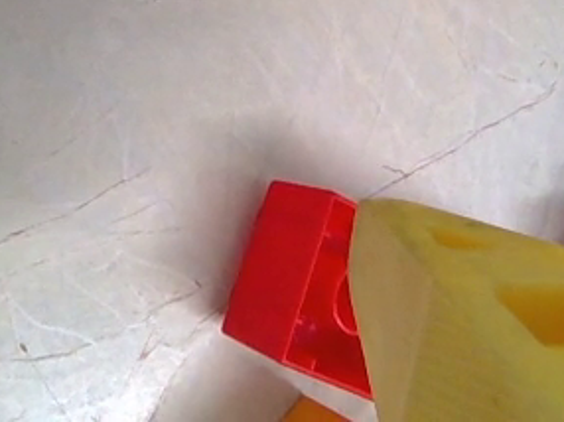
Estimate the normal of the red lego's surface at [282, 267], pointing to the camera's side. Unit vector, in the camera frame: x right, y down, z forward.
[-0.69, -0.34, -0.64]
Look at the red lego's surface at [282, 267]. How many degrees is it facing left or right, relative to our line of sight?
left by 46 degrees
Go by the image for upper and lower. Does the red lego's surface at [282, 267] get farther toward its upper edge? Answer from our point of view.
yes
